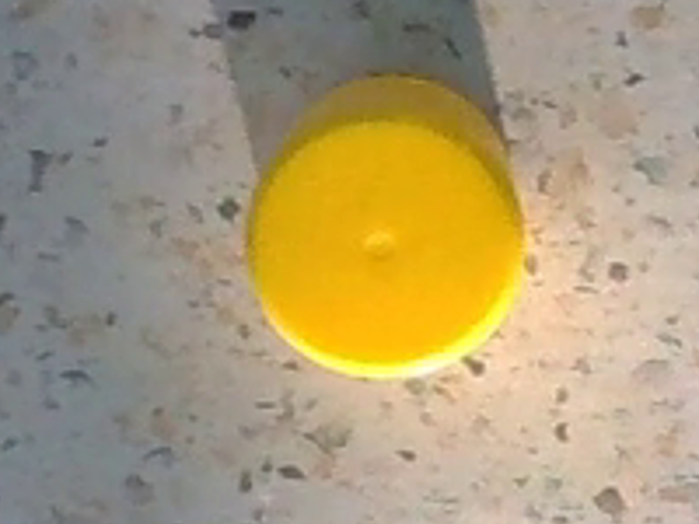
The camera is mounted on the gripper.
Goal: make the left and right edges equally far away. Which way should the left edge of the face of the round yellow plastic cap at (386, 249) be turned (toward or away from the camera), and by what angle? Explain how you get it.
Normal (right, down, forward): x=-0.07, y=0.20, z=-0.98
Result: Turn it 3° toward the camera.
